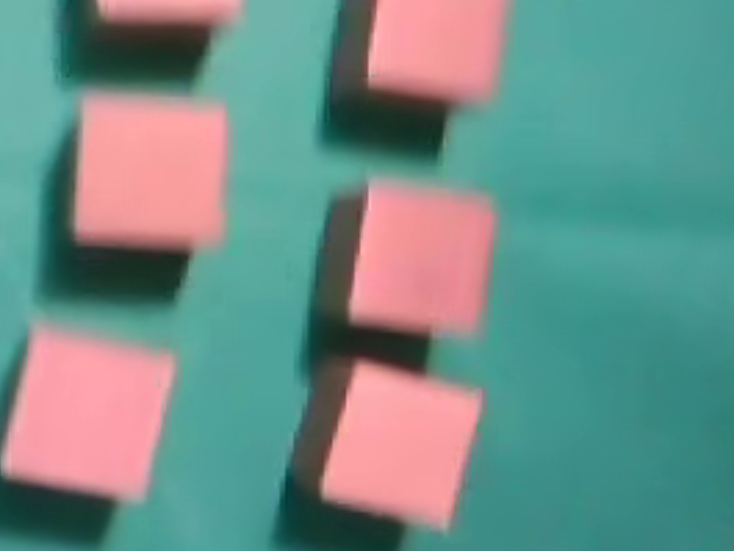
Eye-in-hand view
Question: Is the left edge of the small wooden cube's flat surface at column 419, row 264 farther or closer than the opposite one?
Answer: closer

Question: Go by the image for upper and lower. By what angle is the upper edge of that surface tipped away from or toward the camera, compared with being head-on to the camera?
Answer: away from the camera by 3°

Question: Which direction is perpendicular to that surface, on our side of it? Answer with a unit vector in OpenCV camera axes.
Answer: x=0.24, y=-0.04, z=-0.97

